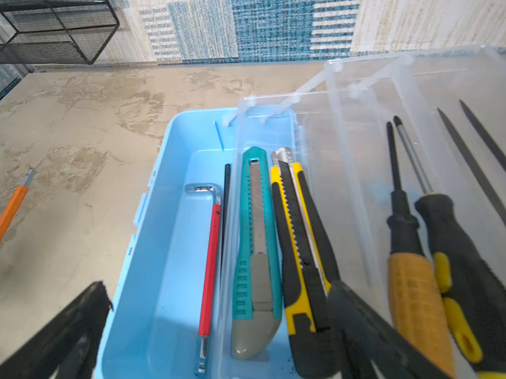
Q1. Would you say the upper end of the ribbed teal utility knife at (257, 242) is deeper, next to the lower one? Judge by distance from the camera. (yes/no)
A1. Yes.

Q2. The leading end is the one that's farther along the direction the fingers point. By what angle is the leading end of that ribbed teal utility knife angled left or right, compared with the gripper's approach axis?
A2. 5° right.

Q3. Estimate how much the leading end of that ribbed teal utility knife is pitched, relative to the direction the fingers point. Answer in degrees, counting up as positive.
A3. 23

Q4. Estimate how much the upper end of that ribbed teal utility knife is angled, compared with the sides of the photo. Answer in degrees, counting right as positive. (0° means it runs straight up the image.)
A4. -2

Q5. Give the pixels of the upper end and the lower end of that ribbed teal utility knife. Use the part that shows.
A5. (254, 147) and (260, 361)

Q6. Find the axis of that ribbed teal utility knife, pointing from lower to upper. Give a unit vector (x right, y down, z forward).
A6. x=-0.01, y=-0.83, z=0.56

